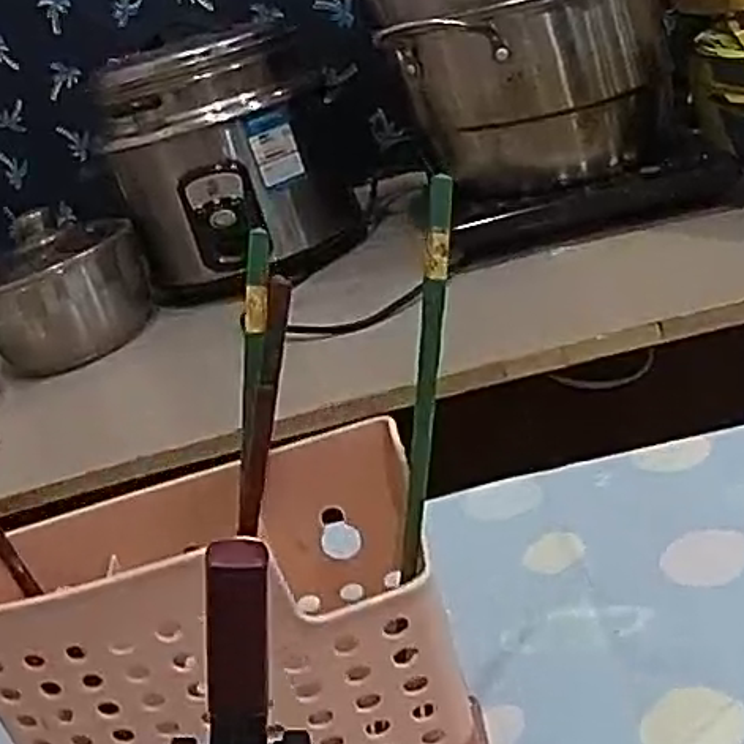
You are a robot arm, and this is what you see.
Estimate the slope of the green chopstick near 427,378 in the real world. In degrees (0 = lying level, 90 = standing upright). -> 62°
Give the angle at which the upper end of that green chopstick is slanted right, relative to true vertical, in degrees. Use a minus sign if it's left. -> 23
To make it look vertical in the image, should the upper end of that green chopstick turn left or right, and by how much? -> turn it left by 5°
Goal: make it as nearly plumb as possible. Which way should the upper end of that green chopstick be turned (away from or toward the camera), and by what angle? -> turn it toward the camera by 17°
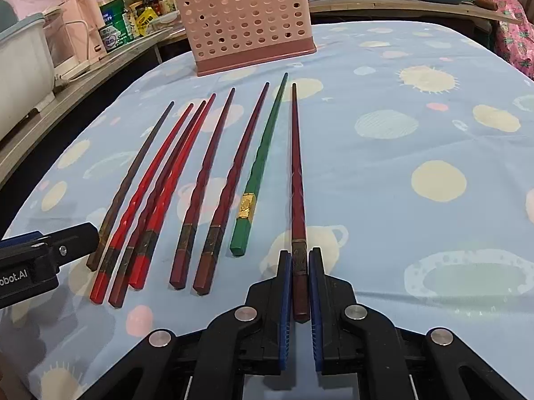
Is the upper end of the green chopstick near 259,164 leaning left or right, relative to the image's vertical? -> right
